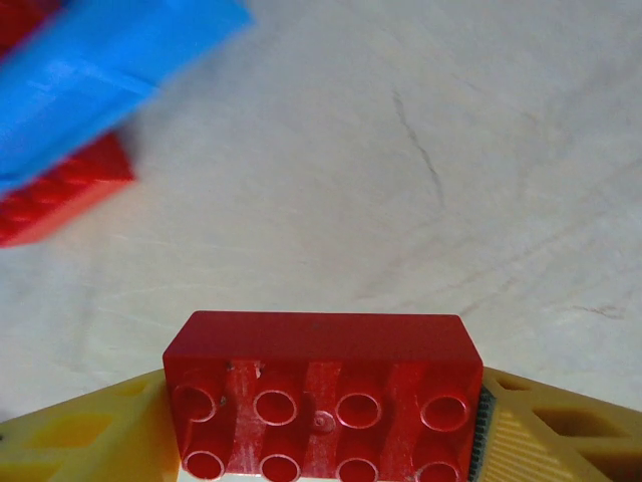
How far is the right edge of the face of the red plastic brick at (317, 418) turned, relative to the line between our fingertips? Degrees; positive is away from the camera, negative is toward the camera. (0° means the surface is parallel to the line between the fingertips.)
-4
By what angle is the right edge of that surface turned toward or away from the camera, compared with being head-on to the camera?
5° toward.
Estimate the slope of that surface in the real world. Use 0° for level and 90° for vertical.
6°.
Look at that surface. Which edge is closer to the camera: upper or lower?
Upper.
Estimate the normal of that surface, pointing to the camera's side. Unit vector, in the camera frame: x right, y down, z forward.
x=-0.06, y=0.20, z=-0.98
